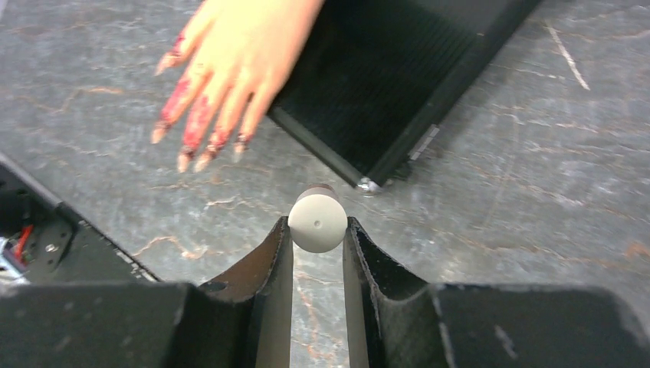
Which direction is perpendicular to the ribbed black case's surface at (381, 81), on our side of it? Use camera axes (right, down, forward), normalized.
(-0.27, -0.07, -0.96)
